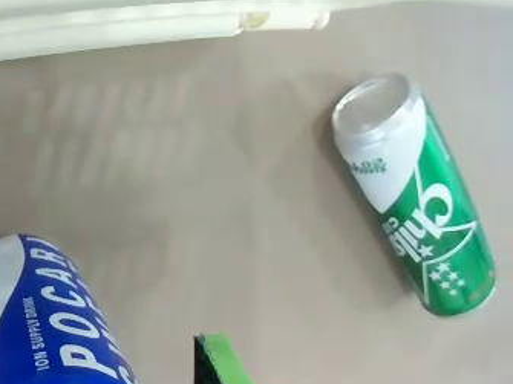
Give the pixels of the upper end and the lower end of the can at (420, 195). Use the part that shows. (357, 85) and (471, 310)
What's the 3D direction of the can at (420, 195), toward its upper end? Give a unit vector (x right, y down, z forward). x=-0.55, y=-0.75, z=-0.37
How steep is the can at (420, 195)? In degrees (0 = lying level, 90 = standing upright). 4 degrees.
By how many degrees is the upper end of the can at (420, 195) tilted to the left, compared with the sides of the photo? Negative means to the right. 27
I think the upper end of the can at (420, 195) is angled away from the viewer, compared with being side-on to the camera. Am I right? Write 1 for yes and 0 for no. 0
